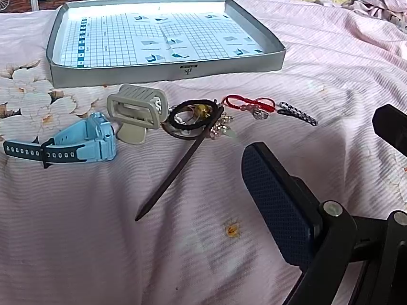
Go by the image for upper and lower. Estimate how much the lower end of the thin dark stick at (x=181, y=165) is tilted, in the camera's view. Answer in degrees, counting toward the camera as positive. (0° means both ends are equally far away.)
44
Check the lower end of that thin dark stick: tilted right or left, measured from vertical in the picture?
Left
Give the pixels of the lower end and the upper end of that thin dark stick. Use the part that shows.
(x=135, y=220) and (x=223, y=106)
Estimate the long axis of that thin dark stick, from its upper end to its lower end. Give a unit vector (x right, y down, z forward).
x=-0.39, y=0.59, z=-0.71
